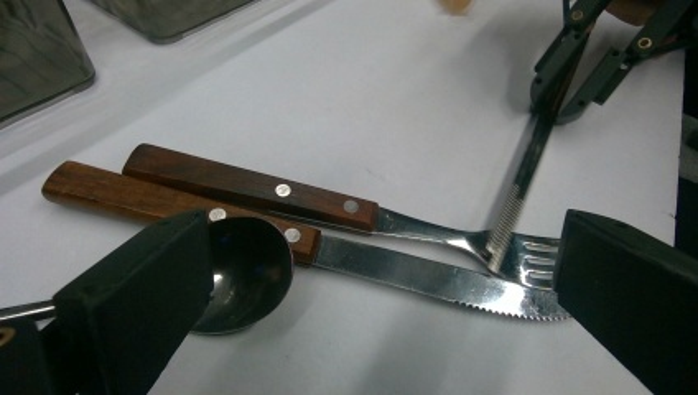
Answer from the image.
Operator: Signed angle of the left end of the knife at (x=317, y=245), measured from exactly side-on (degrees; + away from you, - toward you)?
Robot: -2
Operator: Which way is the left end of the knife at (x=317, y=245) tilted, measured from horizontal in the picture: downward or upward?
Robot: upward
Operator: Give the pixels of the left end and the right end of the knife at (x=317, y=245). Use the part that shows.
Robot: (x=52, y=166) and (x=568, y=319)
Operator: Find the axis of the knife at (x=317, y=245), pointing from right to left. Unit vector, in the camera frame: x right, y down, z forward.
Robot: (-0.95, -0.29, -0.07)
